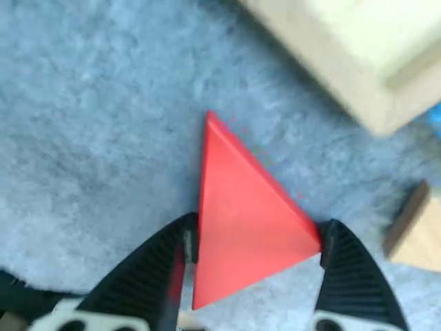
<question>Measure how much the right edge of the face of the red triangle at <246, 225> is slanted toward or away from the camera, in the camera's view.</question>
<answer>0°.</answer>
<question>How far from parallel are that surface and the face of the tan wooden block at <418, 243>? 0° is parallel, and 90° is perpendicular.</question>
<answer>6°.</answer>
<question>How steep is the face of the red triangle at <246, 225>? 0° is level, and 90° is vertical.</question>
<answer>6°.</answer>
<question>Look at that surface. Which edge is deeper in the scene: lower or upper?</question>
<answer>The lower edge.</answer>
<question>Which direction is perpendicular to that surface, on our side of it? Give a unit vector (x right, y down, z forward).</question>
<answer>x=-0.07, y=0.50, z=-0.86</answer>
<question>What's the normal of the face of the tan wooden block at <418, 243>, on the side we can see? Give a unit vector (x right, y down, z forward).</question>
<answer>x=-0.16, y=0.56, z=-0.81</answer>
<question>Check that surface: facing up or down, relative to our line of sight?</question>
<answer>Down.</answer>
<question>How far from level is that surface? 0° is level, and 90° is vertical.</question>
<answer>3°.</answer>
